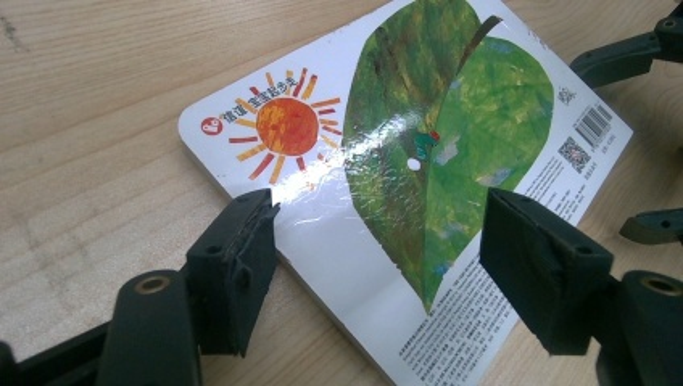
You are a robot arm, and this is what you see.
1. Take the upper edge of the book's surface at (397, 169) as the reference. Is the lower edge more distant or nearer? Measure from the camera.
Nearer.
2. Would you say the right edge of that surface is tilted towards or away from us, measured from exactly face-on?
Away from us.
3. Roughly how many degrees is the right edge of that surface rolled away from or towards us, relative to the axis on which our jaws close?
Away from us by 15°.
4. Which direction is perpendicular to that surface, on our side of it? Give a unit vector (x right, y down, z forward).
x=0.26, y=-0.32, z=-0.91
